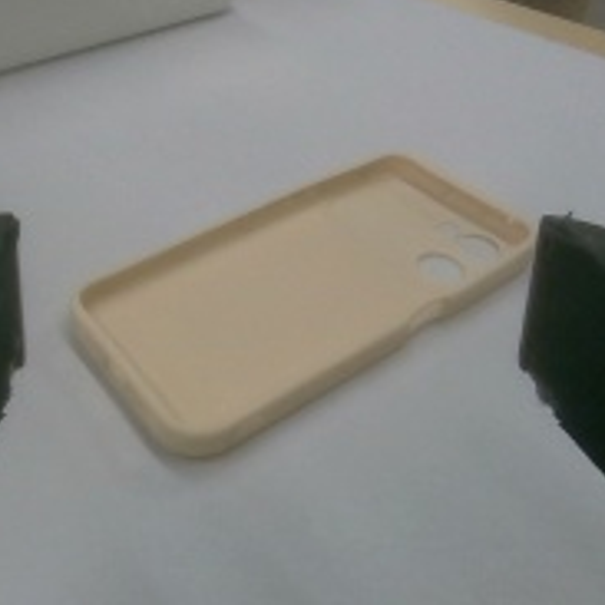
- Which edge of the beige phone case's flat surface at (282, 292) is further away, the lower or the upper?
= Upper.
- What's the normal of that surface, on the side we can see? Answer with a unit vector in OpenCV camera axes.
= (0.08, -0.72, -0.69)
